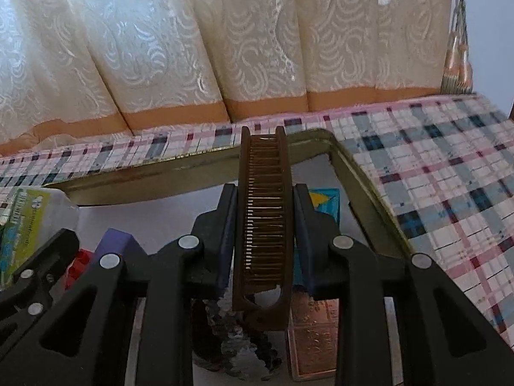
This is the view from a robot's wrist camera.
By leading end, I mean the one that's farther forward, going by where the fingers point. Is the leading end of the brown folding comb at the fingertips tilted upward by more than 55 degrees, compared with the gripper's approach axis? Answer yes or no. no
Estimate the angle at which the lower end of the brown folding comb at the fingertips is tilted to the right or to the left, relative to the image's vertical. 2 degrees left
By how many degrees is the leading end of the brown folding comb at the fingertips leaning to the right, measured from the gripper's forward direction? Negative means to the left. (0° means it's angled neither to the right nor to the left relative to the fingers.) 2
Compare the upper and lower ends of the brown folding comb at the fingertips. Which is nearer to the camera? lower
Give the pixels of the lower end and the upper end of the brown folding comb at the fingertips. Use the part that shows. (259, 330) and (265, 126)
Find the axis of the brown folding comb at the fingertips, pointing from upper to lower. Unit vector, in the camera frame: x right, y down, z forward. [-0.04, 0.90, -0.44]
